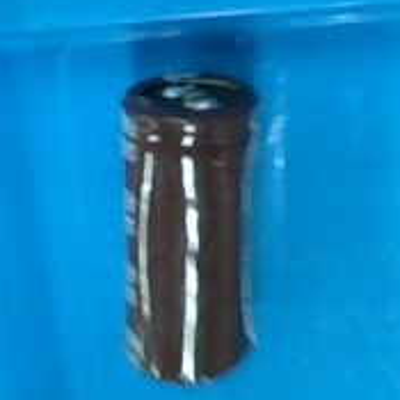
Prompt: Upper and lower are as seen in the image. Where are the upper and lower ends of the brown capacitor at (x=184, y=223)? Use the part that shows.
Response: (x=182, y=77) and (x=186, y=383)

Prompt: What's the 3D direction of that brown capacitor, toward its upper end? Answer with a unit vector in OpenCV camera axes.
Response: [-0.02, -0.91, -0.41]

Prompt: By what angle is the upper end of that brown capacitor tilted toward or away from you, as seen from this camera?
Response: Toward by 26 degrees

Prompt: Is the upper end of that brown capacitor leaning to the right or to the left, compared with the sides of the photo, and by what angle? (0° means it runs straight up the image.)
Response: Left by 1 degree

